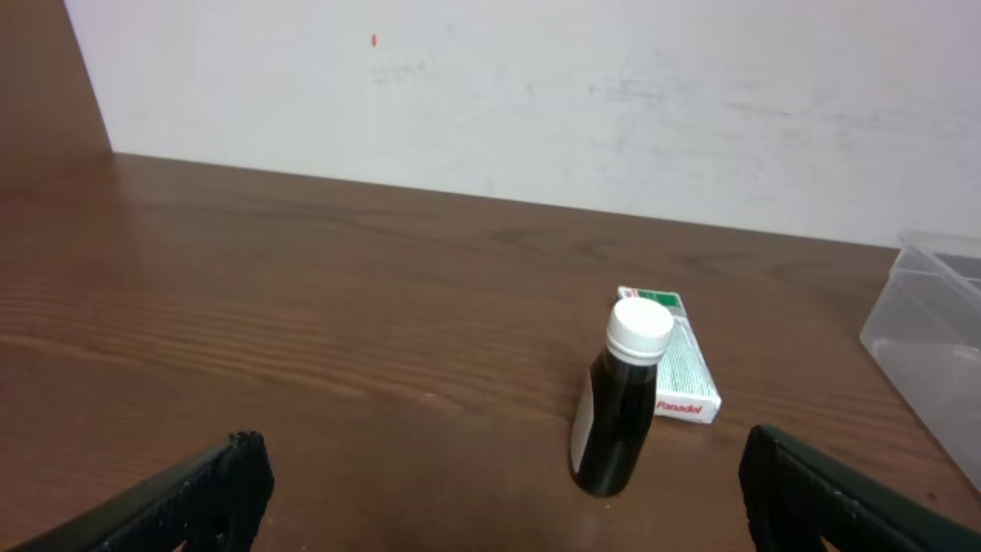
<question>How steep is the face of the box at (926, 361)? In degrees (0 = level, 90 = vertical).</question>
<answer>88 deg</answer>
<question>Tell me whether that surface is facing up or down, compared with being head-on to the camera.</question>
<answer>up</answer>
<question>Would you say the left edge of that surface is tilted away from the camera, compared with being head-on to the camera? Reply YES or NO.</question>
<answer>YES</answer>
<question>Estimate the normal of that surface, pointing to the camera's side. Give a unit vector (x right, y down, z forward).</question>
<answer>x=-0.98, y=-0.17, z=0.06</answer>
